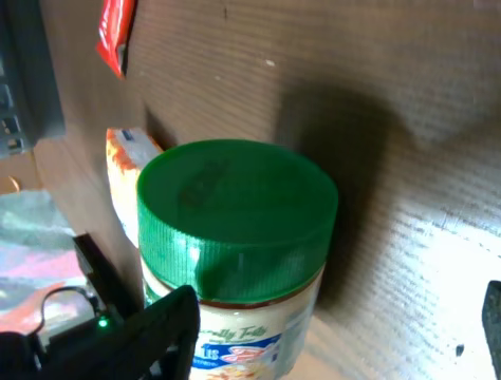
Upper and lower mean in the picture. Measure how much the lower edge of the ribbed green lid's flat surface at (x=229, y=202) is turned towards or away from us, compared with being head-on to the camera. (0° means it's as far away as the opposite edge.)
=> 48° towards us
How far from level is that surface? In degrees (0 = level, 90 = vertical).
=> 84°
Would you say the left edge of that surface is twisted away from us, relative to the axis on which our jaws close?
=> nope
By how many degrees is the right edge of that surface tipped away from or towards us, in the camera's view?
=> 0°
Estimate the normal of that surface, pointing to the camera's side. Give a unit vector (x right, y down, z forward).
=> (0.04, -0.76, -0.64)
